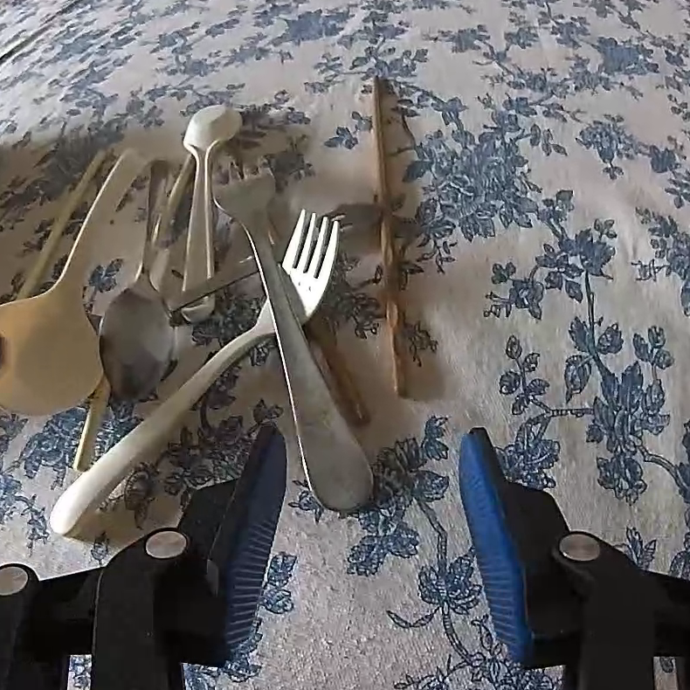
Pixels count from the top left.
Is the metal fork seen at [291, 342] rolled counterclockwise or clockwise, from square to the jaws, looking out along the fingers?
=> CCW
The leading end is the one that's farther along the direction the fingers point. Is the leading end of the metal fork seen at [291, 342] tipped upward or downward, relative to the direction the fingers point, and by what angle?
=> Up by 42°
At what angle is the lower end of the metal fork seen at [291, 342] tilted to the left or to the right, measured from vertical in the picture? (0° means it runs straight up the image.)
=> Right by 18°
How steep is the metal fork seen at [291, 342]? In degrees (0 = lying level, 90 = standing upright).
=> 4°
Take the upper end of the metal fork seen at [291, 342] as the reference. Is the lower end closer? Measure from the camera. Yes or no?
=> Yes
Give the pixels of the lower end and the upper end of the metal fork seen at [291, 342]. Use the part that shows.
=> [349, 511] and [240, 171]
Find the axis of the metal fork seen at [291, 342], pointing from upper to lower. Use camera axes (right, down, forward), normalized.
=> [0.31, 0.82, -0.48]
